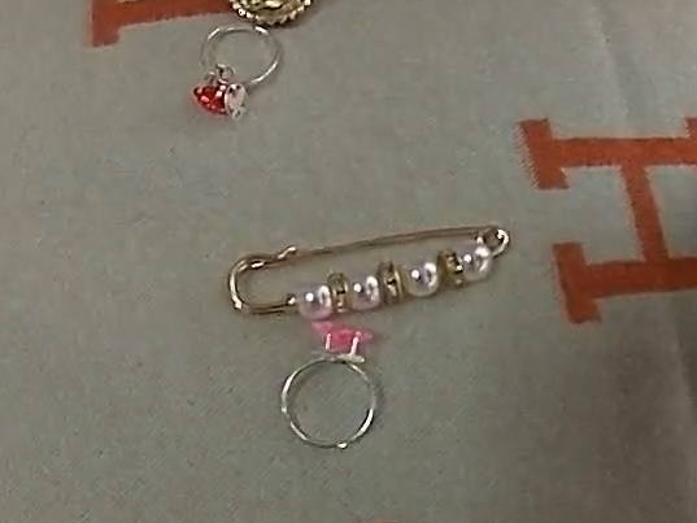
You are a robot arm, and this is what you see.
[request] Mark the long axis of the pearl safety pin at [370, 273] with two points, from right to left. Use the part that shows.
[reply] [512, 252] and [228, 296]
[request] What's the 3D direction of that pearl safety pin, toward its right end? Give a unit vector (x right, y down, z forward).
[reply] [0.99, -0.15, 0.04]
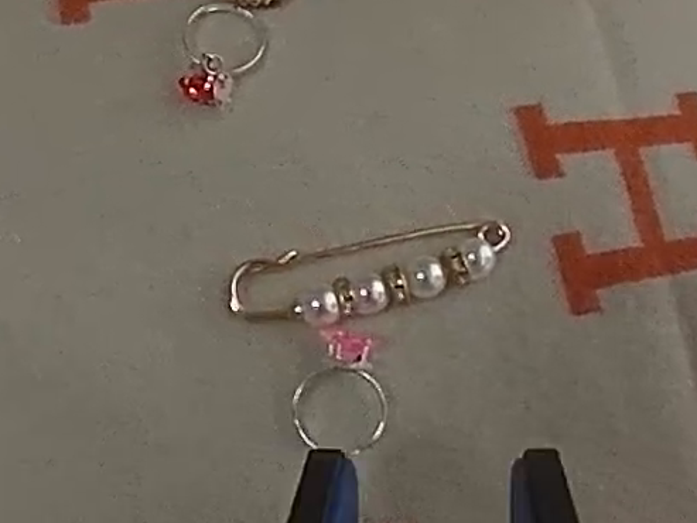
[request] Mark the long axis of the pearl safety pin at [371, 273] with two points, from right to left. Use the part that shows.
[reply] [512, 240] and [229, 306]
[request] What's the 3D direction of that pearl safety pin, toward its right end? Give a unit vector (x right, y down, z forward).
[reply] [0.96, -0.22, 0.16]
